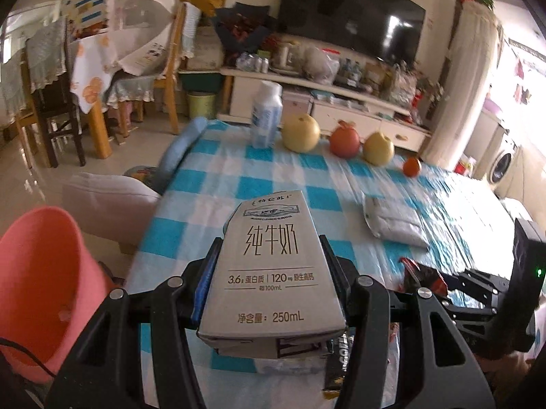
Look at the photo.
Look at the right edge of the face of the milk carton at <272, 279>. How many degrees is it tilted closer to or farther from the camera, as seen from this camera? 6 degrees closer to the camera
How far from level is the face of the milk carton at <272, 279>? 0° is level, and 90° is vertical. 22 degrees
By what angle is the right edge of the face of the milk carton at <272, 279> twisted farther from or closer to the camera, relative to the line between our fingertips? 6 degrees closer to the camera
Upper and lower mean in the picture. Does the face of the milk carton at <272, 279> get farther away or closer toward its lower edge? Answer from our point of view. closer
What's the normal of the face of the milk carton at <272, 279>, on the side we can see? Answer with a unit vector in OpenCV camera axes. (-0.08, -0.88, -0.46)
